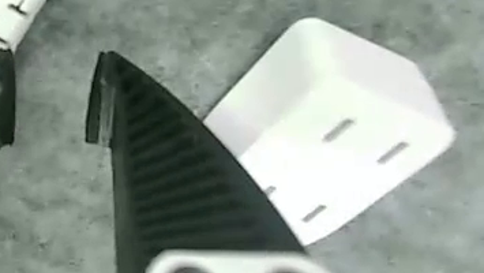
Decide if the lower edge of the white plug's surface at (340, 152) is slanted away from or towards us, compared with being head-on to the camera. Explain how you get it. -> Normal (right, down, forward): [0.06, 0.70, -0.71]
Result: away from us
